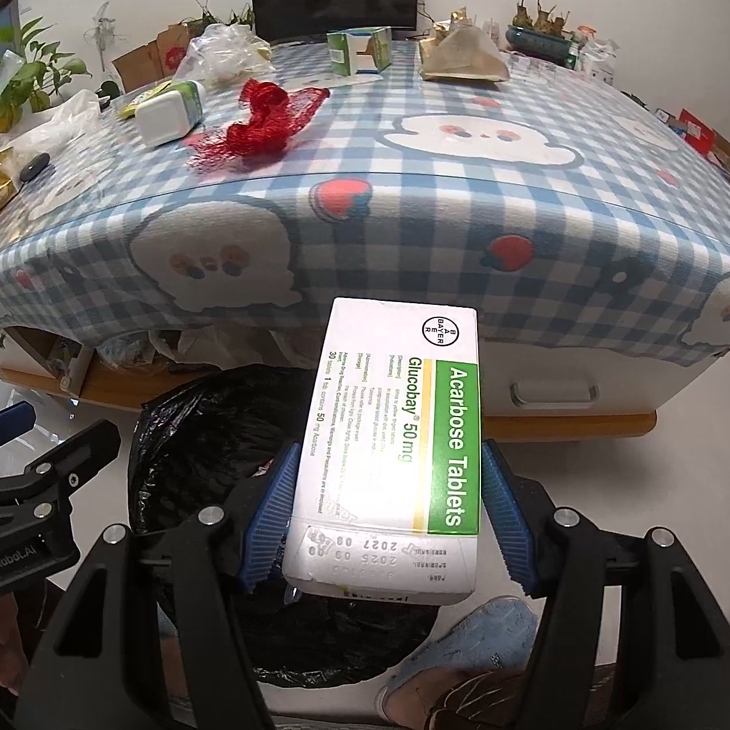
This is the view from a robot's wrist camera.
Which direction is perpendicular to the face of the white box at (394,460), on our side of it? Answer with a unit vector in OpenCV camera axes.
[-0.07, -0.51, -0.85]
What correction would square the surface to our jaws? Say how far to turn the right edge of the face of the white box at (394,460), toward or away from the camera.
0 degrees.
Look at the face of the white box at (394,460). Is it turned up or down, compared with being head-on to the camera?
Up.
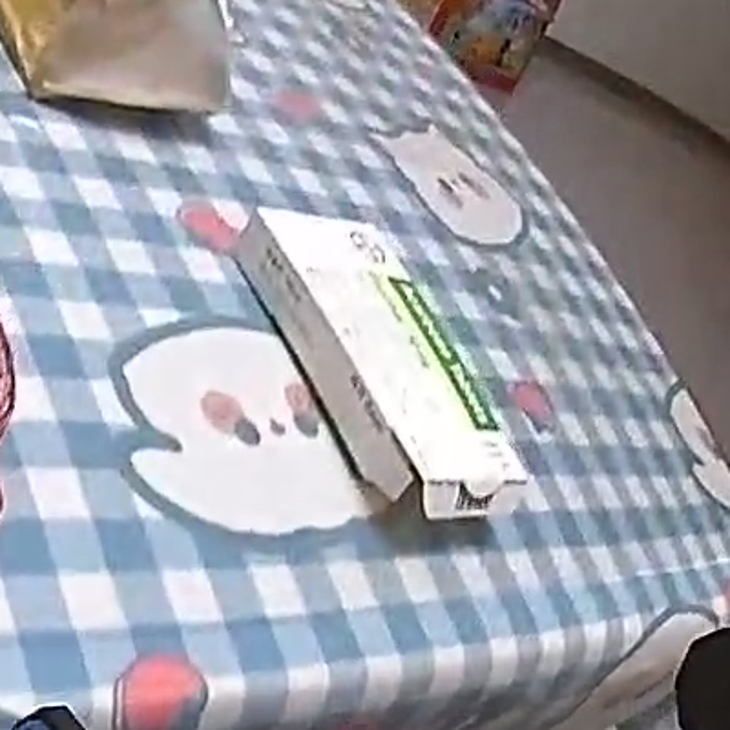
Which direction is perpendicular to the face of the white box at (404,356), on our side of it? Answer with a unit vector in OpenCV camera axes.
[0.56, -0.67, -0.49]
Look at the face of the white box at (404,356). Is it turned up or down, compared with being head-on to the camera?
Up.
